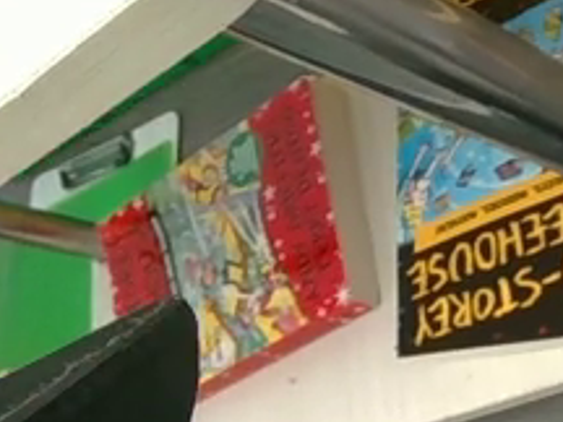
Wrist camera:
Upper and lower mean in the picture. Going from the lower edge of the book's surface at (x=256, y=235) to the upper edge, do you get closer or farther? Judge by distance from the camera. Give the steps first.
Normal (right, down, forward): (-0.77, -0.16, -0.62)
Result: Farther.
